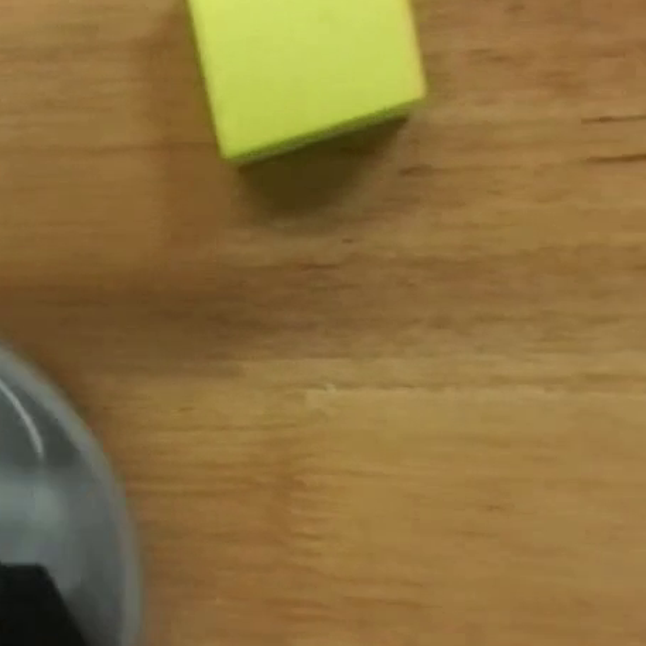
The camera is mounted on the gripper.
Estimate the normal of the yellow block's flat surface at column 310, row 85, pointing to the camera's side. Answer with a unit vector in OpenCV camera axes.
[0.16, 0.09, -0.98]
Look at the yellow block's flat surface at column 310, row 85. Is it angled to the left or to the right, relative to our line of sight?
Right
